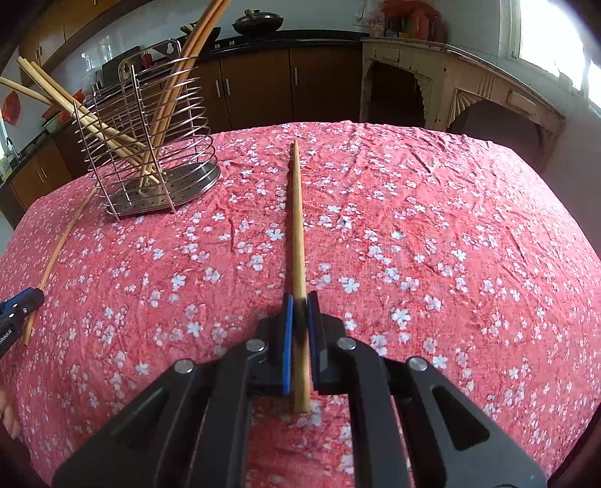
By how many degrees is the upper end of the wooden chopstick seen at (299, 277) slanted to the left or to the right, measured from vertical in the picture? 1 degree left
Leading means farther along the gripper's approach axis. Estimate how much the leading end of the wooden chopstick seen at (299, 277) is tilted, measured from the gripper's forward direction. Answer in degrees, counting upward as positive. 35
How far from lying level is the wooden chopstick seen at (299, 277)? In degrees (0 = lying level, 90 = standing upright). 0 degrees
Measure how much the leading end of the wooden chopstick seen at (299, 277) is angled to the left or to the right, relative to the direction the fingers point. 2 degrees left
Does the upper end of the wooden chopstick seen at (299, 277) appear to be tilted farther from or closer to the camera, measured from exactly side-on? farther
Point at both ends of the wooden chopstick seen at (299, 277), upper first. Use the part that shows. (295, 140) and (302, 412)
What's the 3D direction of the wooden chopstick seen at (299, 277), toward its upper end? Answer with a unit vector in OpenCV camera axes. [-0.03, -0.77, 0.64]
